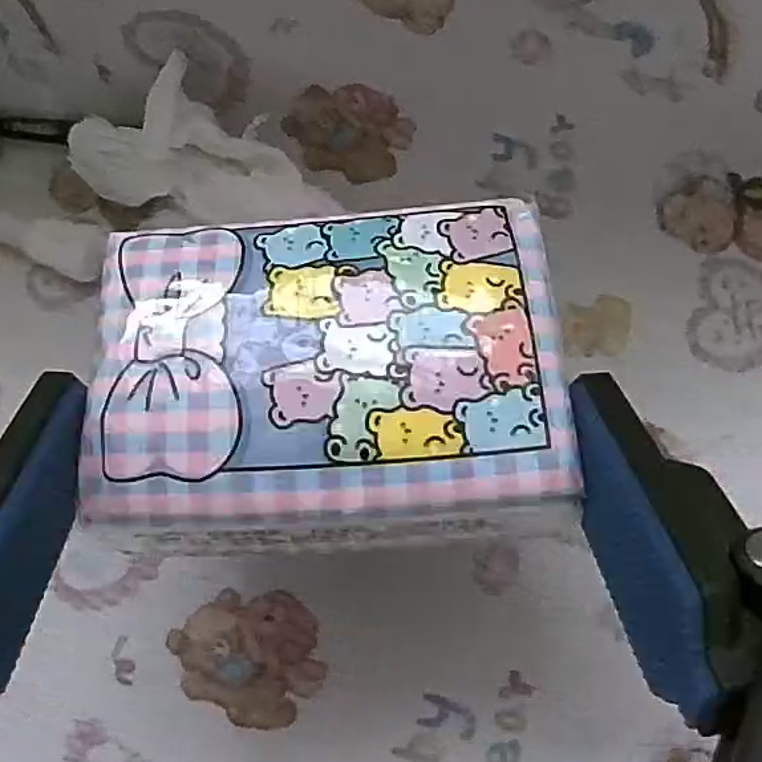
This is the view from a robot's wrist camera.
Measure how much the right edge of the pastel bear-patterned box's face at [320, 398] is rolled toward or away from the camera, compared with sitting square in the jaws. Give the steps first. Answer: Normal (right, down, forward): [-0.03, -0.36, -0.93]
Line between the fingertips: [1.00, -0.01, 0.07]
Result: 5° toward
